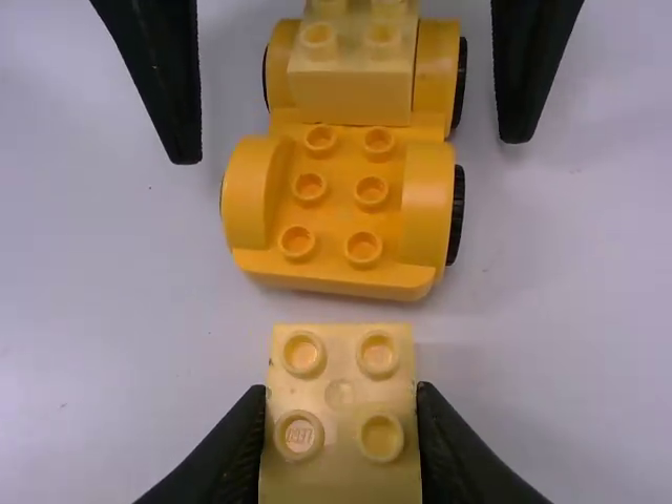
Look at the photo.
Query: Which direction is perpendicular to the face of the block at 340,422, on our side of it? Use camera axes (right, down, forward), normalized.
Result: [-0.09, -0.40, -0.91]
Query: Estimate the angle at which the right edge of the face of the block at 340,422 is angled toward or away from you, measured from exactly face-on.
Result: 4 deg toward me.
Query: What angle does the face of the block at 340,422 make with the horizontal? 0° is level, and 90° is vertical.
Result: 3 deg.
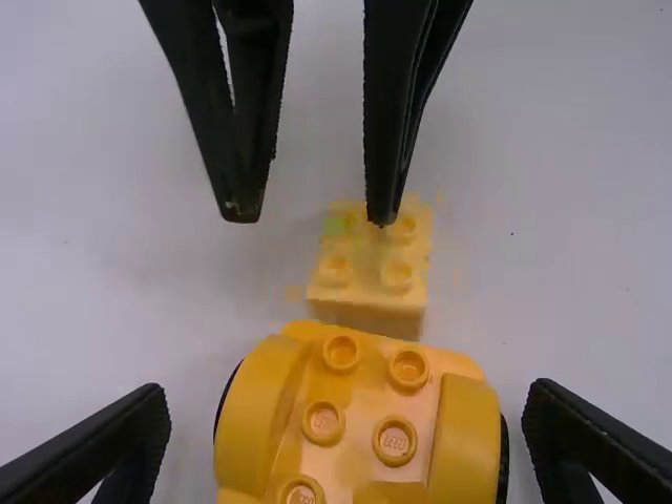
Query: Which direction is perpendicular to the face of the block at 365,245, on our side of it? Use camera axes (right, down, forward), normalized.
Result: [-0.09, -0.57, -0.82]
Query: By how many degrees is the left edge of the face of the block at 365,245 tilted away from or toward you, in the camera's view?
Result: 2 deg away from me.
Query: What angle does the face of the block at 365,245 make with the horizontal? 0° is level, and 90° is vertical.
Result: 0 deg.
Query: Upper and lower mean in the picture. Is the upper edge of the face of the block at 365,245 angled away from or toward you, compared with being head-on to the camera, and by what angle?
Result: 36 deg away from me.
